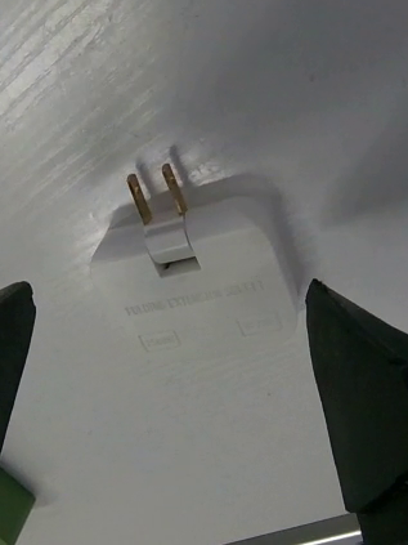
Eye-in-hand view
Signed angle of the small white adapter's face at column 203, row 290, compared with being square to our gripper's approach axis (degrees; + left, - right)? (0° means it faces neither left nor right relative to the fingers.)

8

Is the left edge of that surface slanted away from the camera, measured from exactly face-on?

Yes

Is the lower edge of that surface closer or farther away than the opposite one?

Farther away

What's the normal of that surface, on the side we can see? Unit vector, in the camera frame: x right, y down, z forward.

x=-0.12, y=0.59, z=-0.80

